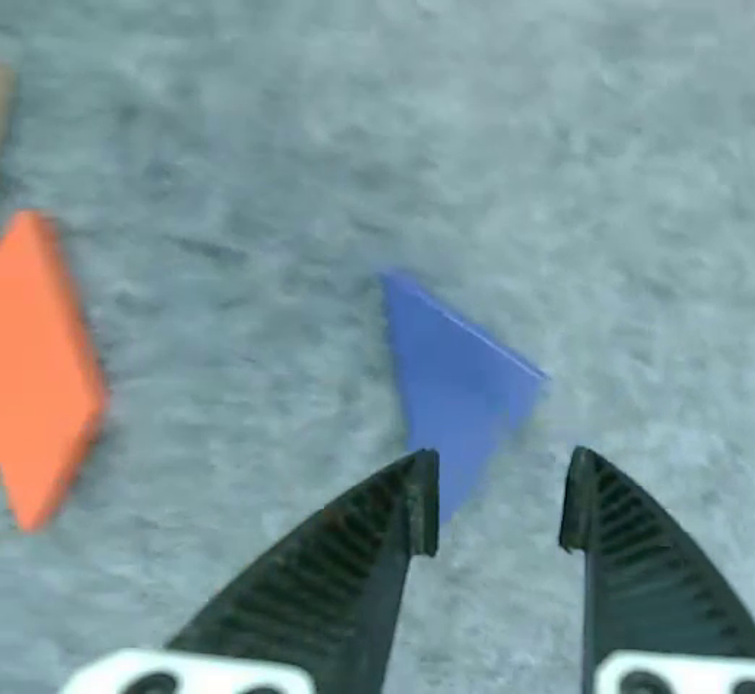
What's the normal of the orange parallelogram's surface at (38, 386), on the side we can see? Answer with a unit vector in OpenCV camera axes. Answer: [-0.16, 0.08, -0.98]
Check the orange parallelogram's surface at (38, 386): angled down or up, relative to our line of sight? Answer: down
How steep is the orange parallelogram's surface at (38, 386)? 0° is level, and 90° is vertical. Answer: 1°
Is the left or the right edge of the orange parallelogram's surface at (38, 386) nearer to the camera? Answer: right
